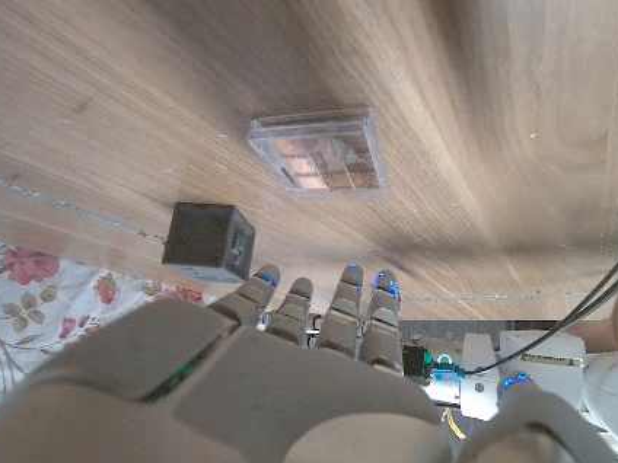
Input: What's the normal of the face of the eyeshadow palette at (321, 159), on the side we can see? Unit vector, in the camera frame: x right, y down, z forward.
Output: x=-0.09, y=0.92, z=-0.39
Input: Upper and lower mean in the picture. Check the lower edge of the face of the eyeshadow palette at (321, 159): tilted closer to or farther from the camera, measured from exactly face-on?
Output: farther
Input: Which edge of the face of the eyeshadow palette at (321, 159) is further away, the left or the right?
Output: left
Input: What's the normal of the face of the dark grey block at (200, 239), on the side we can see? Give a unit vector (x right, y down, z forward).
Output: x=-0.16, y=-0.43, z=-0.89
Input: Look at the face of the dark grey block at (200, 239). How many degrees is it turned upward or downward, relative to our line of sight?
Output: 26 degrees up
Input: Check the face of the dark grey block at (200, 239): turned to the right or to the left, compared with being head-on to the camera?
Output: left
